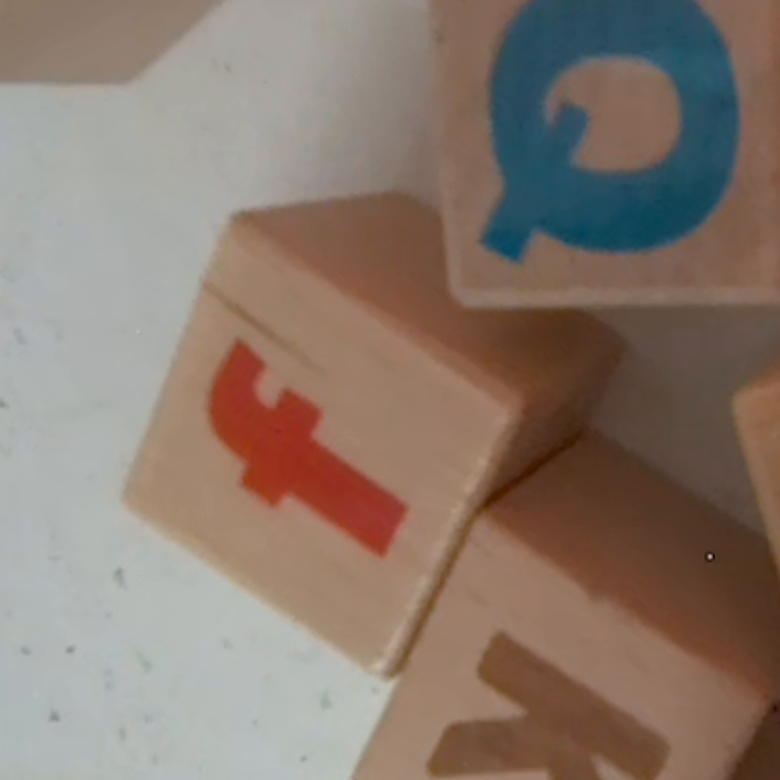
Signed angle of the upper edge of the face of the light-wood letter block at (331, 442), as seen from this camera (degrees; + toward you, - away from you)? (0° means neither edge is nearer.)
14
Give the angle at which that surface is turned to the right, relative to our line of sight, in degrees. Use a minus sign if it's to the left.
-29
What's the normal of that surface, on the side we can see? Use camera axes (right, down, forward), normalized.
x=-0.45, y=0.18, z=-0.88
